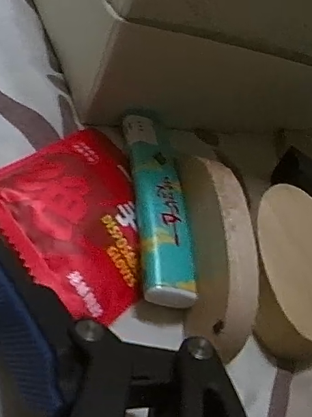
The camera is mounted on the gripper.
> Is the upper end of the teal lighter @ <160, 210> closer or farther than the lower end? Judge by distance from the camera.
Farther.
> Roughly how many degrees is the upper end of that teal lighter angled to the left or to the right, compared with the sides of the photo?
8° left.
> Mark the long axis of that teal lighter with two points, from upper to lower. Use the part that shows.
<140, 110> and <168, 311>
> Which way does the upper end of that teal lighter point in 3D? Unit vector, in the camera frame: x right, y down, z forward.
(-0.15, -0.80, 0.59)
